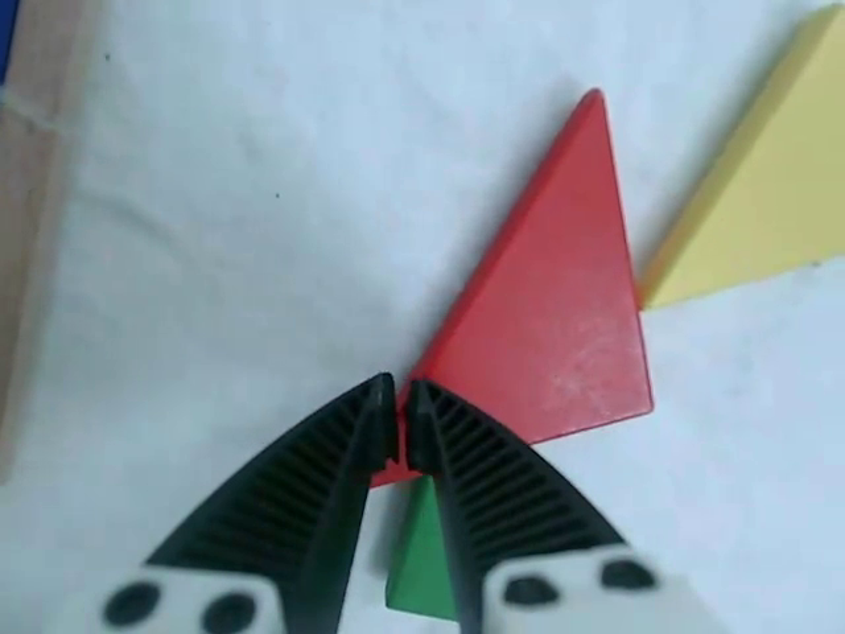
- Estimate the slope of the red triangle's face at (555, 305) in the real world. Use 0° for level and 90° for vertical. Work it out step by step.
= Normal (right, down, forward): (0.04, 0.25, -0.97)
Up: (0.06, 0.25, -0.97)
Result: 1°.
